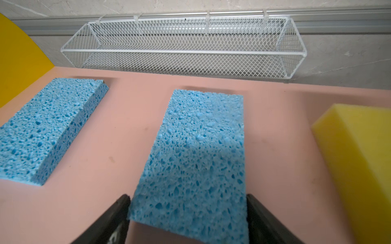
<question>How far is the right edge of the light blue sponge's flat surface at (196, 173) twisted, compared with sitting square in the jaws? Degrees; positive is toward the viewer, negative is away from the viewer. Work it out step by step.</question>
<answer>Normal (right, down, forward): [-0.02, -0.63, -0.77]
Line between the fingertips: [1.00, 0.00, 0.07]
Result: 4</answer>
